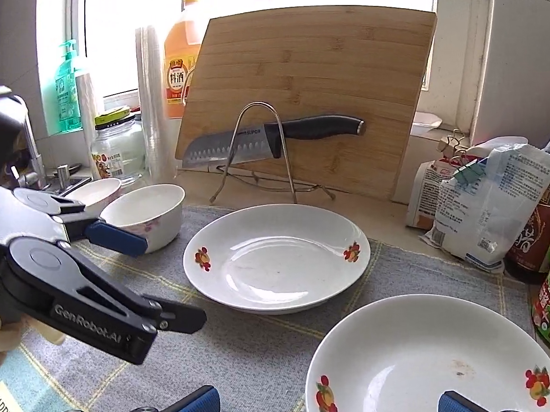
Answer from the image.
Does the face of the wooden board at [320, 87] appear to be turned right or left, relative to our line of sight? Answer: Left.
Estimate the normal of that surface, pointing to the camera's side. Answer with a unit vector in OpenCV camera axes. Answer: [-0.54, 0.01, -0.84]
